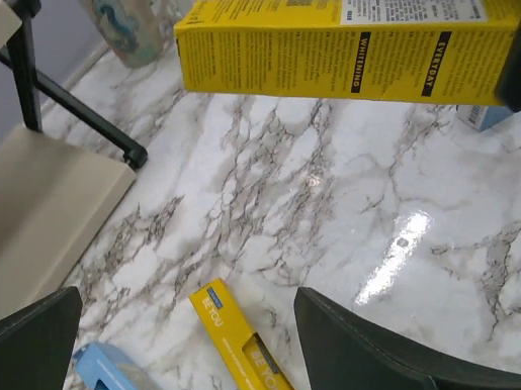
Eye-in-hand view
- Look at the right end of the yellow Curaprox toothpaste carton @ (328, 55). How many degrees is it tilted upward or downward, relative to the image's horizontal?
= downward by 3°
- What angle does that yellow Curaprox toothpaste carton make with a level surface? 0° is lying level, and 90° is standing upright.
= 11°
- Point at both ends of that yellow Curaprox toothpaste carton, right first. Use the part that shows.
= (513, 63) and (175, 48)
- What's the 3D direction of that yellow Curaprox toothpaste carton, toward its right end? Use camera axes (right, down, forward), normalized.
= [0.98, 0.14, -0.12]
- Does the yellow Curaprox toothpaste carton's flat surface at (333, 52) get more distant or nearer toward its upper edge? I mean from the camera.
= nearer
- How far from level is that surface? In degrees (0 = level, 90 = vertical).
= 71°
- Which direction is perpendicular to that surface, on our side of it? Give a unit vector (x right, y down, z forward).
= [-0.18, 0.62, -0.76]
